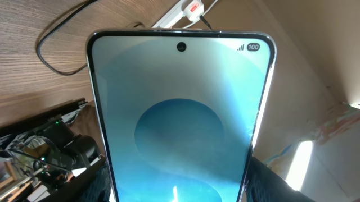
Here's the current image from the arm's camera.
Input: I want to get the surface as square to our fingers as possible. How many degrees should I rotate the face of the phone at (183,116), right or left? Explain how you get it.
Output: Normal (right, down, forward): (-0.03, 0.39, -0.92)
Fingers: (0.01, -0.44, 0.90)
Result: turn it right by 2°
